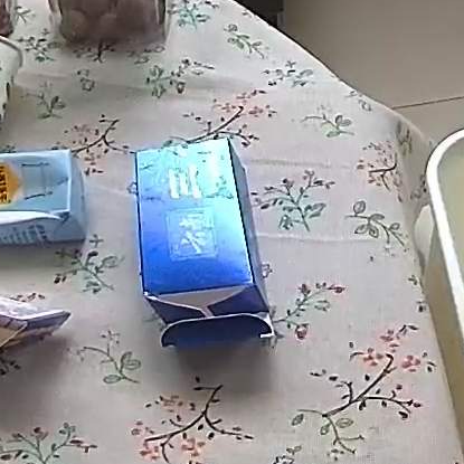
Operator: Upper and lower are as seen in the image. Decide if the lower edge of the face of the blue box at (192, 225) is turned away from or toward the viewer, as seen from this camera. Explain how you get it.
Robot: Normal (right, down, forward): [-0.07, -0.54, -0.84]
Result: Toward the viewer.
